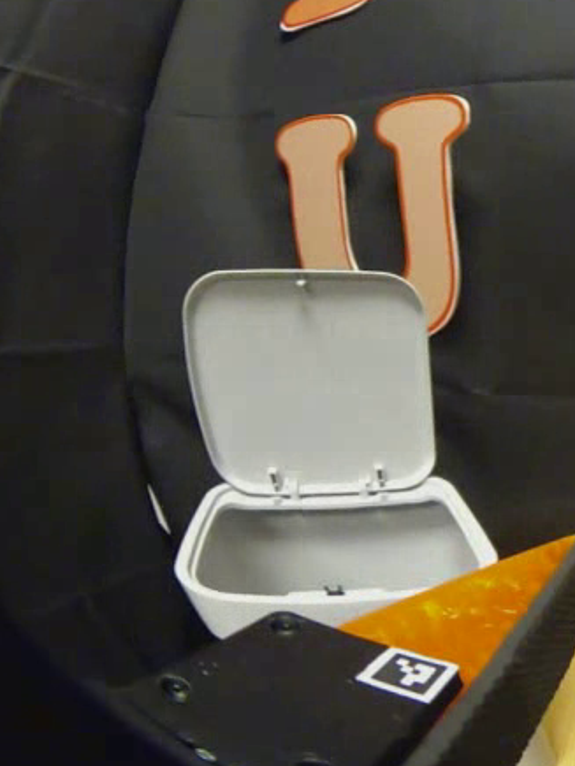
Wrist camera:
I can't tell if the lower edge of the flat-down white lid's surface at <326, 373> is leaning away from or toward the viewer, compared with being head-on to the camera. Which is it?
away
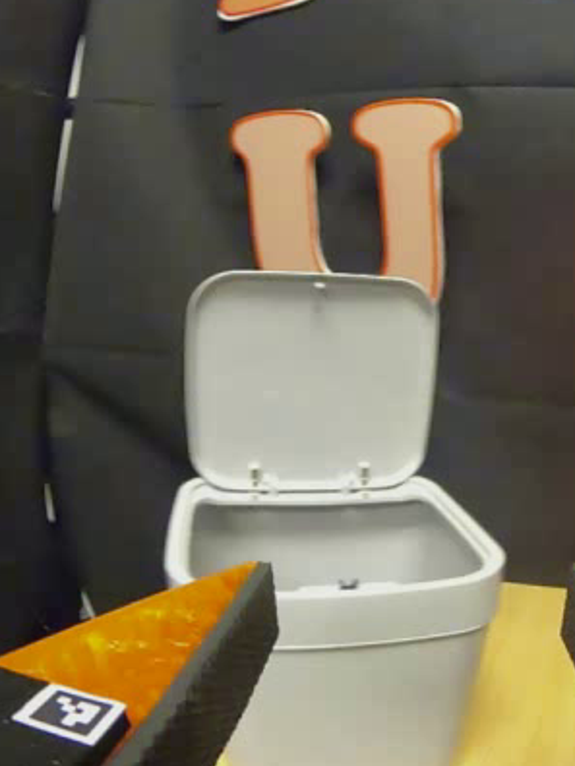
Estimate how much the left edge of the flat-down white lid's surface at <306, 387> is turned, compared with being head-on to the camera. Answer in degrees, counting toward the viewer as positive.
10
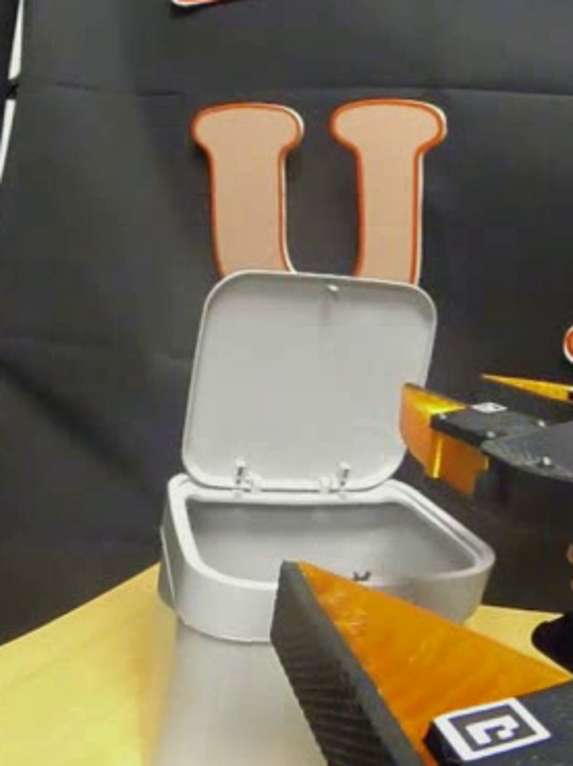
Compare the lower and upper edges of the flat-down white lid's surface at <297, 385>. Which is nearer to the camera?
upper
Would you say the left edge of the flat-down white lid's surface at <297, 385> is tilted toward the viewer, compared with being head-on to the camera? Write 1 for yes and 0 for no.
1
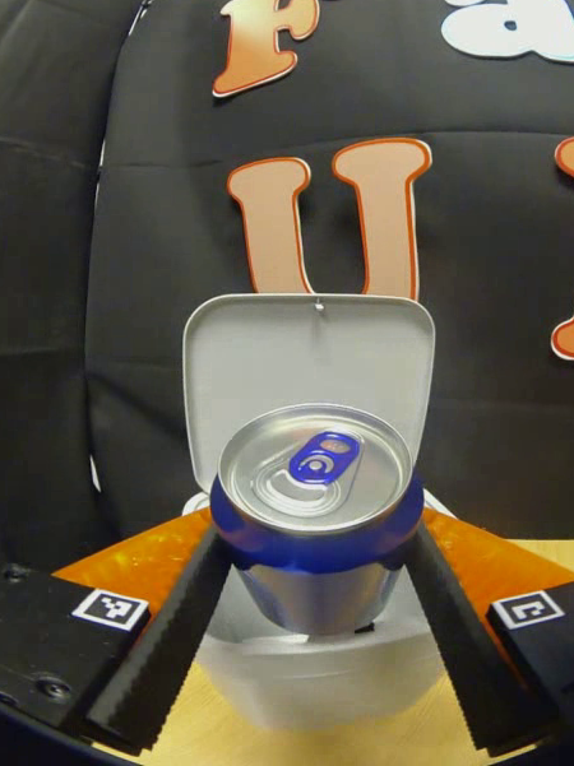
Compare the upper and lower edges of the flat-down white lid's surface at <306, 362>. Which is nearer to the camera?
upper
